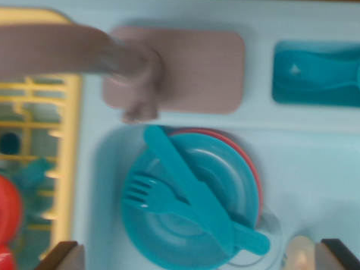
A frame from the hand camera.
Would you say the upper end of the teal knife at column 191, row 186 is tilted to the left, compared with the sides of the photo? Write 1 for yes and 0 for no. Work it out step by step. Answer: Ends: upper column 148, row 127; lower column 237, row 249
Result: 1
